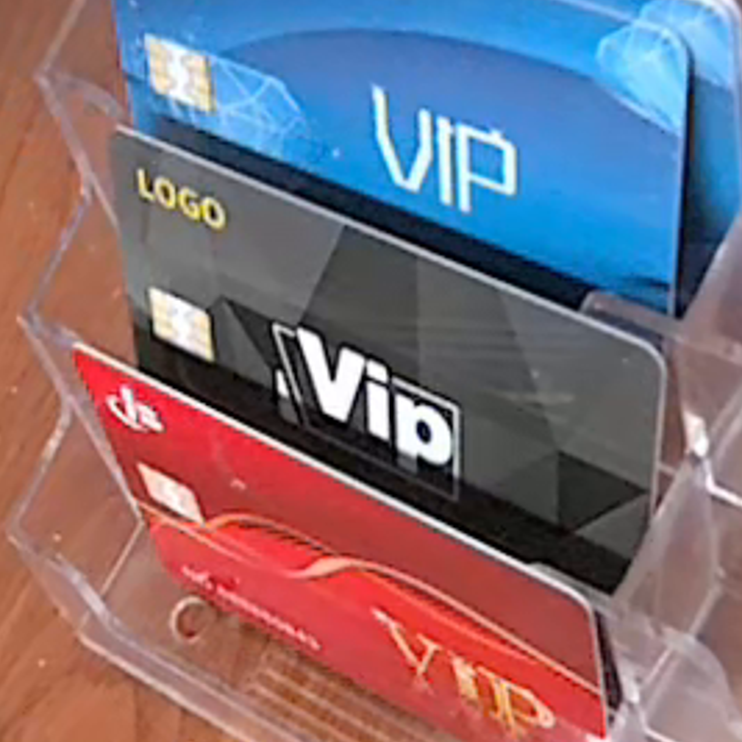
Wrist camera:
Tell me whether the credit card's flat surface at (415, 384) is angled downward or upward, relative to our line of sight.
Downward.
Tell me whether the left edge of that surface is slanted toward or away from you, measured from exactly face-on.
Away from me.
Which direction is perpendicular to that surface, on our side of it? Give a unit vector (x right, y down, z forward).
(-0.61, 0.46, -0.64)
